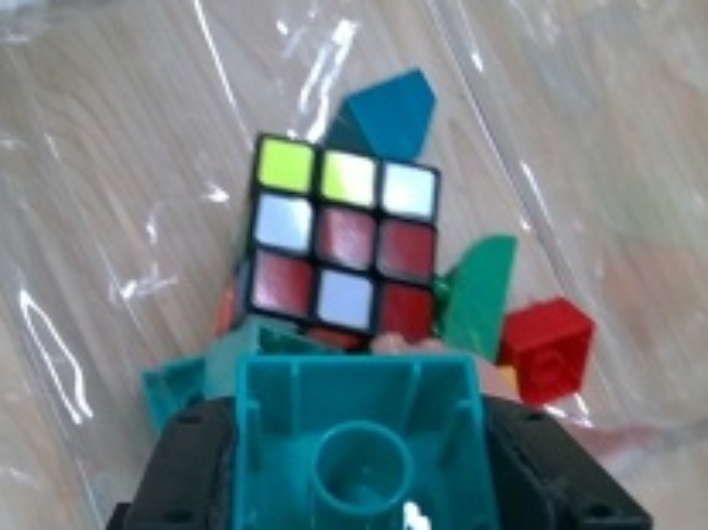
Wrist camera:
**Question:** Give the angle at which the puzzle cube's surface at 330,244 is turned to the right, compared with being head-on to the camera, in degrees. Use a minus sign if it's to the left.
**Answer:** 14

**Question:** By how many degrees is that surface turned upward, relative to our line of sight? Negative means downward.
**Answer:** 21

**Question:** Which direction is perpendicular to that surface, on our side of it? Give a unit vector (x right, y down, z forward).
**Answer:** x=0.26, y=-0.33, z=-0.91

